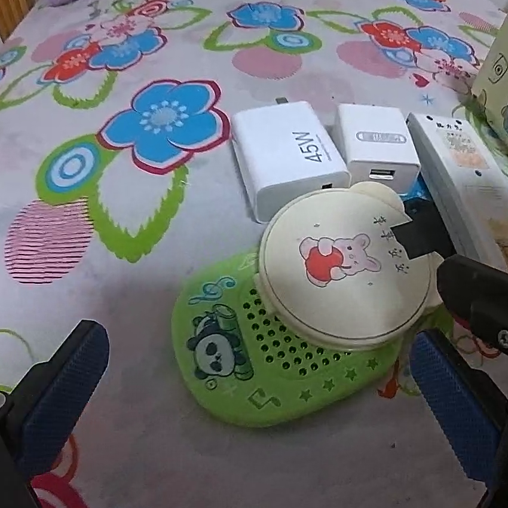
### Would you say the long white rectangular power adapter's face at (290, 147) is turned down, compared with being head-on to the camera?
No.

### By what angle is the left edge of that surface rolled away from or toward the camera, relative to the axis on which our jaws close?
4° away.

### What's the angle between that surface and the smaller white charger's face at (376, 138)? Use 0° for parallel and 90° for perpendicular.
2°.

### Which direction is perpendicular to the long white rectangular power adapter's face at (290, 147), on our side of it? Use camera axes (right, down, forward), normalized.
[-0.06, -0.50, -0.87]

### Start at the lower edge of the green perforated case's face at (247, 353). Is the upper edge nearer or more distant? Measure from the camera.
More distant.

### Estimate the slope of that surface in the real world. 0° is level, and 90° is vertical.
0°.

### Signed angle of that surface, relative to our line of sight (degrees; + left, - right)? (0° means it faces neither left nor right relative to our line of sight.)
3

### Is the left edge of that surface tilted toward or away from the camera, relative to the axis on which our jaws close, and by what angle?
2° away.

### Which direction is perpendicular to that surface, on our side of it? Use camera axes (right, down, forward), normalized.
[-0.03, -0.51, -0.86]

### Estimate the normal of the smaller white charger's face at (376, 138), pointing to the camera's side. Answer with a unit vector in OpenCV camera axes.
[-0.02, -0.50, -0.87]

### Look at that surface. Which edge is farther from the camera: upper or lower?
Upper.

